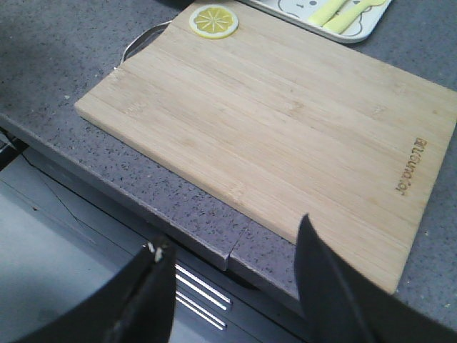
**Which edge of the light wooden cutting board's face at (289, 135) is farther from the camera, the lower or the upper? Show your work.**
Normal (right, down, forward): (0.04, -0.50, -0.87)
Result: upper

